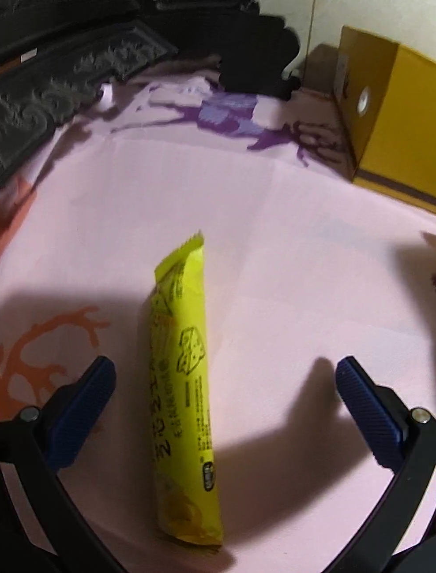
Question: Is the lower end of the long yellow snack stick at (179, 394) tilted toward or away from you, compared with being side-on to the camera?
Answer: Toward me.

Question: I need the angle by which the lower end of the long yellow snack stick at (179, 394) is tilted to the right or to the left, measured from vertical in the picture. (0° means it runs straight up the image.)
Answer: To the right by 2 deg.

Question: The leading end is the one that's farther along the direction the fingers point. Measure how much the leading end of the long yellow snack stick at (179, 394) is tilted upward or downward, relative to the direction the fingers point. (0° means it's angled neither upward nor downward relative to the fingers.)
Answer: Upward by 44 deg.

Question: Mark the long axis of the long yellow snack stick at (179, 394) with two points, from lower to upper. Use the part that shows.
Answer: (191, 551) and (180, 232)

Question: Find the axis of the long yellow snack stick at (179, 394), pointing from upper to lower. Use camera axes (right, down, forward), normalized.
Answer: [0.06, 0.87, -0.50]

